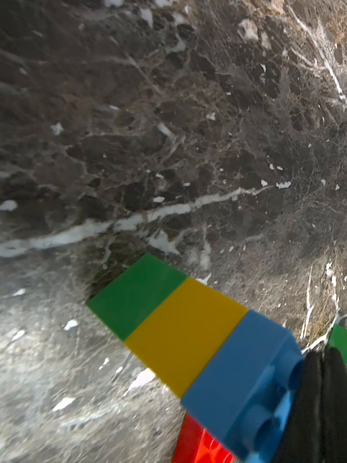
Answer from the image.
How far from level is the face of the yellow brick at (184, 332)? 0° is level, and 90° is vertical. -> 89 deg
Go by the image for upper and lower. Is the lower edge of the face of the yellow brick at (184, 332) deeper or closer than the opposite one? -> closer
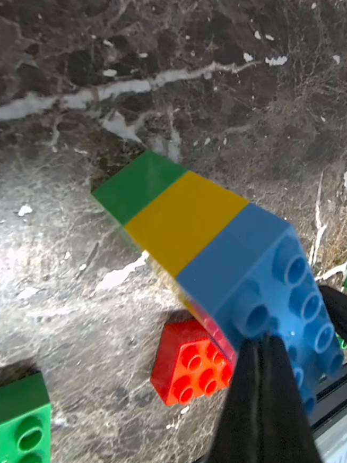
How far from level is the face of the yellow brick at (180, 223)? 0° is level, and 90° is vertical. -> 87 deg
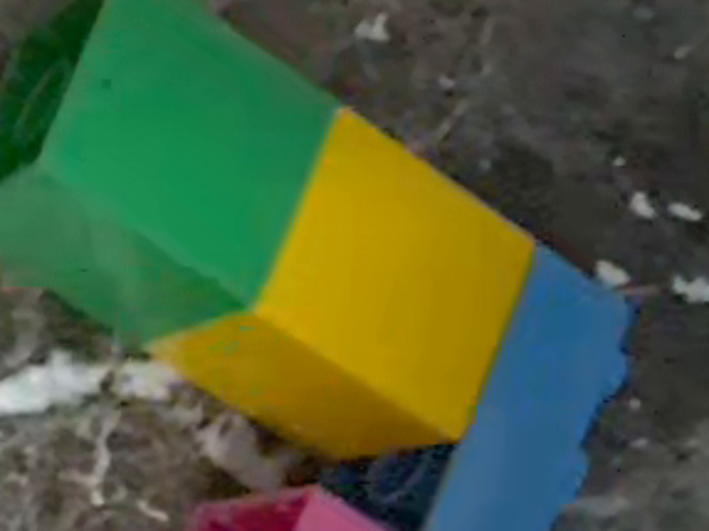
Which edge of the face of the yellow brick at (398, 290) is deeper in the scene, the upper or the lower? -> upper
